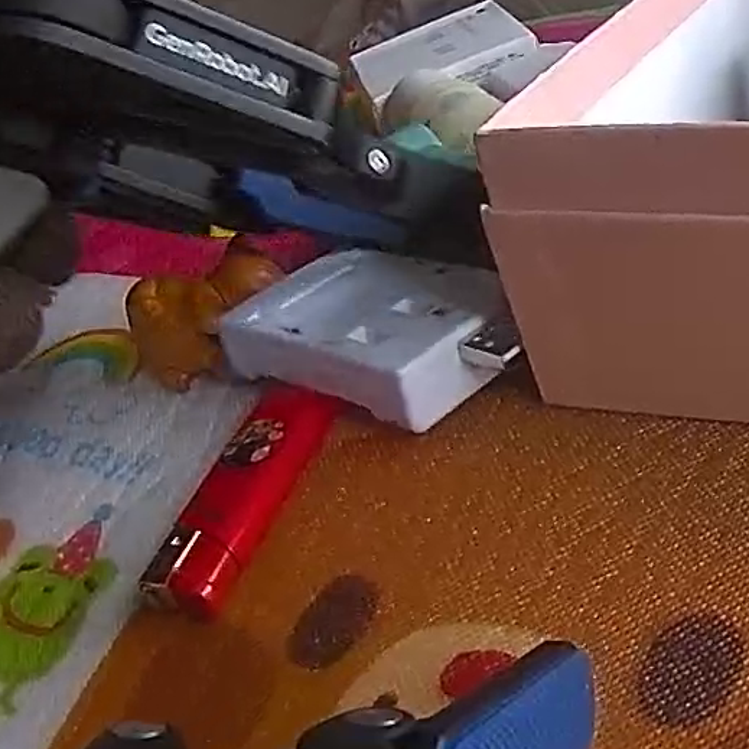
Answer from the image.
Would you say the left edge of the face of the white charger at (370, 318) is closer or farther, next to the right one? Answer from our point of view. farther
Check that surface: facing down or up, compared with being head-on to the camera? up
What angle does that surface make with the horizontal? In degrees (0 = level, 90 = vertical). 6 degrees
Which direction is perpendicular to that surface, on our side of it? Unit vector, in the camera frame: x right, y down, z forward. [-0.26, -0.82, -0.52]
